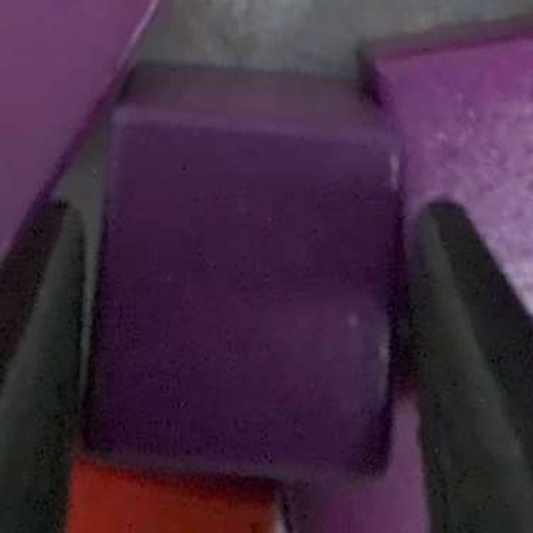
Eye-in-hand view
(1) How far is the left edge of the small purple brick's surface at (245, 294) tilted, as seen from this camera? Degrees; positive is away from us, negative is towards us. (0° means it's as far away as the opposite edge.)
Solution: -4
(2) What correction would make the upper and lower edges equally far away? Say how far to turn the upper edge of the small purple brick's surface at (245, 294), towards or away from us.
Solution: turn it 20° away from us
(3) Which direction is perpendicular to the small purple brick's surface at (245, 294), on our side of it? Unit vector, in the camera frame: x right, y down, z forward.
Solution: (0.09, 0.32, -0.94)
